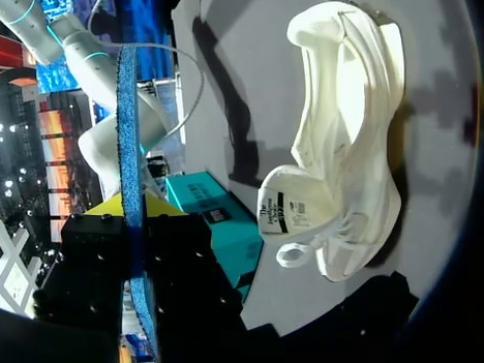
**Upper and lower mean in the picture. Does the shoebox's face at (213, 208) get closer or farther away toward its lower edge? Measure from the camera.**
Closer.

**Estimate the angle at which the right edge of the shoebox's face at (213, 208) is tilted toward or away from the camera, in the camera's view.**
Away by 1°.

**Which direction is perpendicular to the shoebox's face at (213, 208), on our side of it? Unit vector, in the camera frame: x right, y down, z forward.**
[0.03, -0.89, -0.46]

